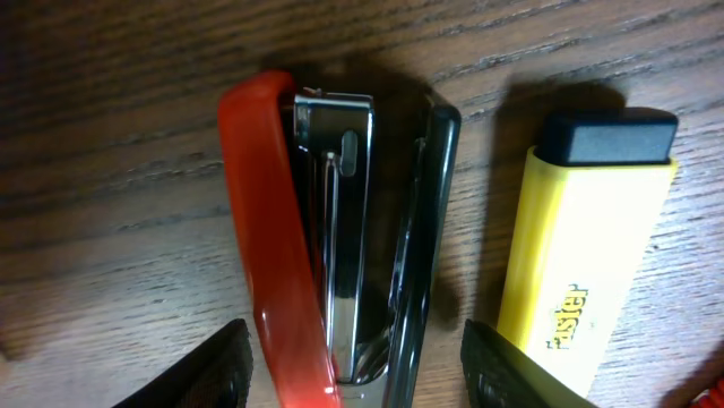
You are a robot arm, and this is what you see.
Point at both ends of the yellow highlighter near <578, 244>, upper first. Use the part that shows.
<611, 106> and <544, 380>
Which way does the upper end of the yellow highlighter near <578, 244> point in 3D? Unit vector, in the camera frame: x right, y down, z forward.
(-0.05, -0.90, -0.44)
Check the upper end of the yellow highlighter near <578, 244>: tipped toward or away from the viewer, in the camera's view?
toward the viewer
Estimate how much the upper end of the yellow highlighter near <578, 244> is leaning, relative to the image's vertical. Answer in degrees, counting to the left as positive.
-14
